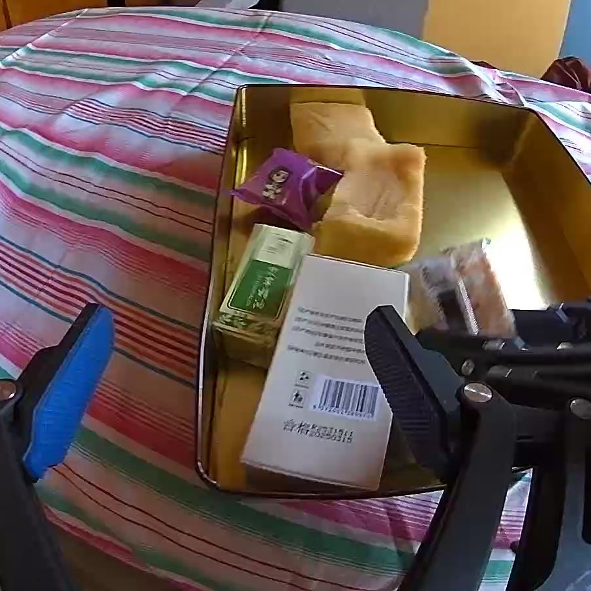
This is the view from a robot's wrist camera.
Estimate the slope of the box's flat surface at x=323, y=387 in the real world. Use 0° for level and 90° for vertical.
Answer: 2 degrees
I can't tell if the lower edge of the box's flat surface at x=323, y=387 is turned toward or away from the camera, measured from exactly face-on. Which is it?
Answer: toward
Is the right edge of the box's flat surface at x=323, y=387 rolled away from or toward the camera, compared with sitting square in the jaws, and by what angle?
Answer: 4 degrees toward
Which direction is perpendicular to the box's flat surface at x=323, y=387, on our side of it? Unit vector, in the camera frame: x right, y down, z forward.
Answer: [0.06, -0.53, -0.85]
